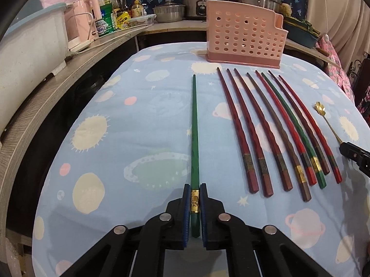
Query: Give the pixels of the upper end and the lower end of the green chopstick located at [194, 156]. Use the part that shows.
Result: [194, 74] and [195, 237]
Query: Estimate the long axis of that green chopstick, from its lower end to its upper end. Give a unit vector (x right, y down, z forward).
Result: (0.03, -0.76, 0.65)
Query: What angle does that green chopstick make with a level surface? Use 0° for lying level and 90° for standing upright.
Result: 2 degrees.
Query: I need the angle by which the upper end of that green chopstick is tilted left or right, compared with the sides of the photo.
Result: 1 degree left.
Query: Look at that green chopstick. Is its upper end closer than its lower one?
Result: No.
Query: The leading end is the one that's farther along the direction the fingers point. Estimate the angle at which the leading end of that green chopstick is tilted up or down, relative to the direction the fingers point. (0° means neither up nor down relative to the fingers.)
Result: 38 degrees up.
